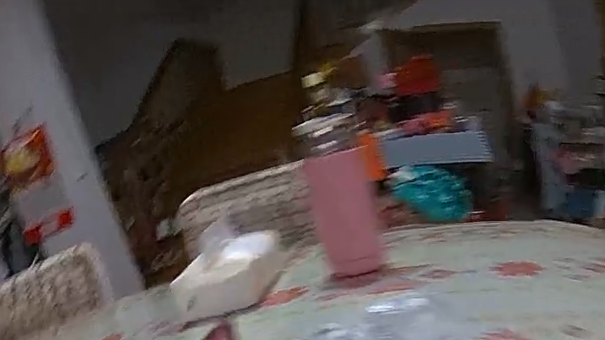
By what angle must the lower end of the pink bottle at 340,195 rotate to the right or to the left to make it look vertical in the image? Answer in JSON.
{"turn": "left", "degrees": 14}
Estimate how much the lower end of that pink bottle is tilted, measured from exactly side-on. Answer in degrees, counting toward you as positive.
-6
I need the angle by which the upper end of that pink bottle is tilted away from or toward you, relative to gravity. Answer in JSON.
{"direction": "away", "degrees": 1}
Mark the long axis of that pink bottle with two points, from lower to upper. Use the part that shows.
359,274 and 321,117
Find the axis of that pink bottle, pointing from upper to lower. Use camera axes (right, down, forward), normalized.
x=0.24, y=0.97, z=0.03
